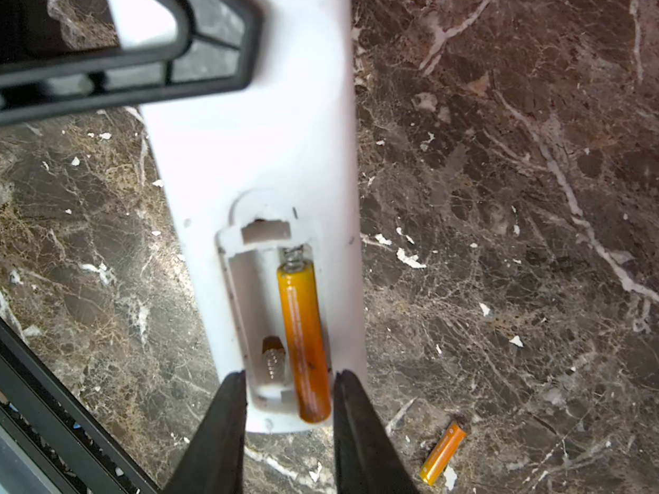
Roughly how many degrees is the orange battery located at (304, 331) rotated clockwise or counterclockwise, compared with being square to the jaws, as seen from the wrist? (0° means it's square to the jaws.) 9° counterclockwise
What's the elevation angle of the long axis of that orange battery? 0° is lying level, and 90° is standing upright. 13°
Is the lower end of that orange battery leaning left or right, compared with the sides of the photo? right
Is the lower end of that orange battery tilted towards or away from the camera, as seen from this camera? away
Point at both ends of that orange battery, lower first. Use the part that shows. (318, 422) and (292, 253)
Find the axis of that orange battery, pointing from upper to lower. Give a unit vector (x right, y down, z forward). [0.12, 0.92, 0.38]
